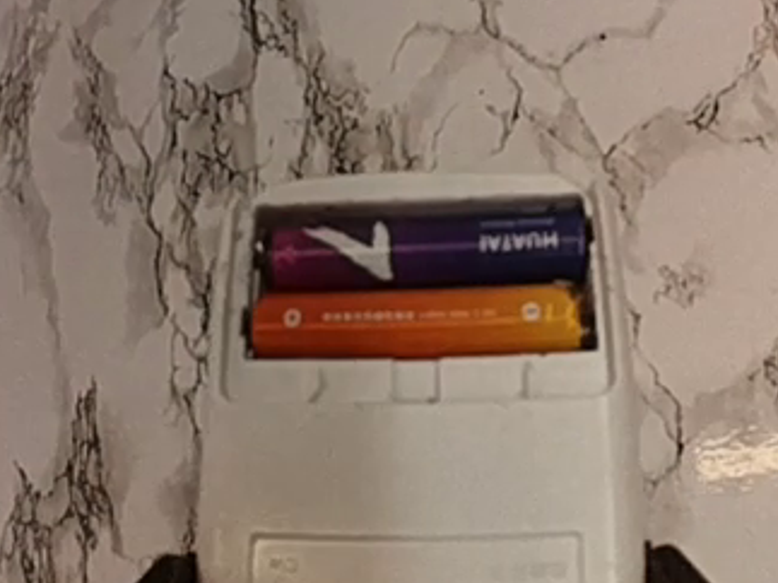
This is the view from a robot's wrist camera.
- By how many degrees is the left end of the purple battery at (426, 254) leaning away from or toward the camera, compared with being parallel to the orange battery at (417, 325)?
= toward the camera by 1 deg
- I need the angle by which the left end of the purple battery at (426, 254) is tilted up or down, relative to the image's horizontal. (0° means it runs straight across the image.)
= down by 2 deg
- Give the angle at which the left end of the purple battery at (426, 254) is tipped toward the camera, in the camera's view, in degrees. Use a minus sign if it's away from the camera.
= -3
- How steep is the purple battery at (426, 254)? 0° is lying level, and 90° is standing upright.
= 17 deg
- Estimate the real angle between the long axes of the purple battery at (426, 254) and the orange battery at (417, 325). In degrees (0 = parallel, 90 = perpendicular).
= 1 deg
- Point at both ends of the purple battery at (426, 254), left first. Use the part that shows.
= (265, 257) and (587, 248)
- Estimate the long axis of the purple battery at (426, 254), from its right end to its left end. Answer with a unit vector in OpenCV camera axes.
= (-0.99, 0.02, 0.10)
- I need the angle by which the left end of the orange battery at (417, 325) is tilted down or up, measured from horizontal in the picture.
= down by 2 deg
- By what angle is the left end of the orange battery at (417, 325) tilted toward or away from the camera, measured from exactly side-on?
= away from the camera by 5 deg
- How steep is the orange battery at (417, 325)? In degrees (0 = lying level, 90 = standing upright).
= 15 deg
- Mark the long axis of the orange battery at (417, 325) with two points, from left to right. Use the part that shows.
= (251, 327) and (583, 318)
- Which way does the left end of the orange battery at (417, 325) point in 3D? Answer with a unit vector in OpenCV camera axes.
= (-0.99, 0.03, 0.12)
